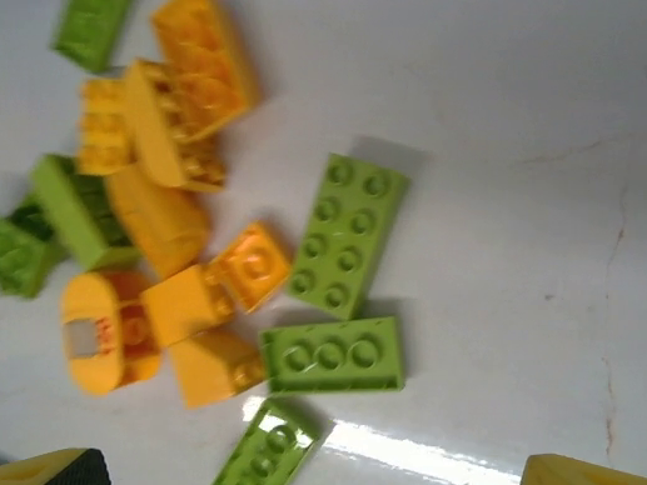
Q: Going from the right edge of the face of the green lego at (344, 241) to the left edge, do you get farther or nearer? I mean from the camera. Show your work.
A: Normal (right, down, forward): (-0.36, -0.02, -0.93)
Result: farther
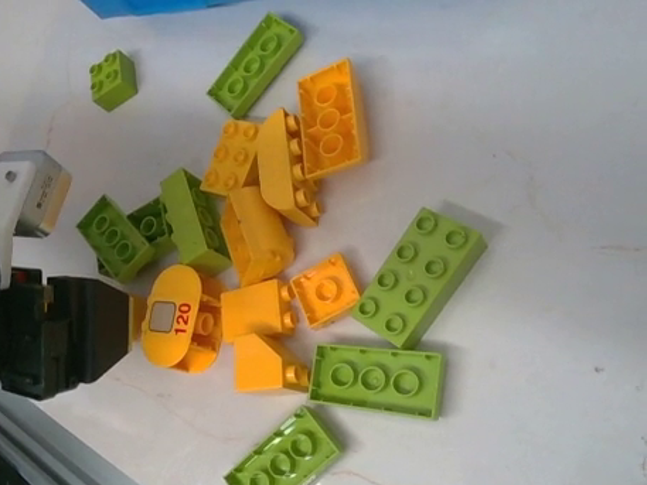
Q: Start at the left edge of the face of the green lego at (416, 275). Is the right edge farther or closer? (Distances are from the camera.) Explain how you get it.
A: Normal (right, down, forward): (-0.39, -0.31, -0.86)
Result: closer
